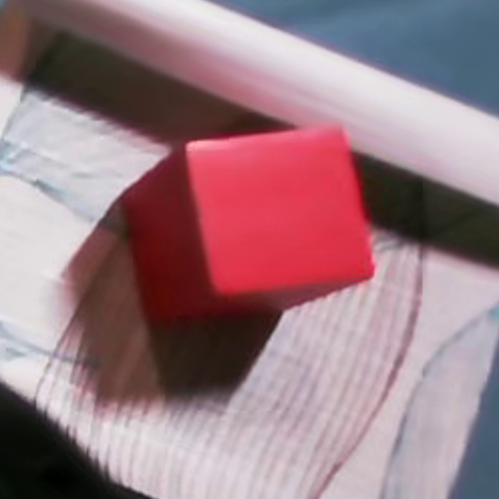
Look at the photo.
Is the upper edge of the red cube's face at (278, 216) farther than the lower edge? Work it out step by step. Normal (right, down, forward): [0.42, -0.15, -0.89]
Result: yes
